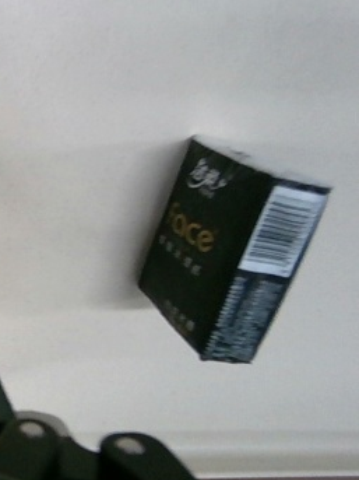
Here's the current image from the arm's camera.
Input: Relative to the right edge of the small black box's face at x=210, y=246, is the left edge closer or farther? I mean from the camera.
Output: farther
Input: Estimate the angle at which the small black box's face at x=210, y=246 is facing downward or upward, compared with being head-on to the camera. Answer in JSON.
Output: {"direction": "up", "degrees": 9}
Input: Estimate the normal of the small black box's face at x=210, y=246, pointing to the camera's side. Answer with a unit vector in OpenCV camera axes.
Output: [-0.79, -0.11, -0.61]
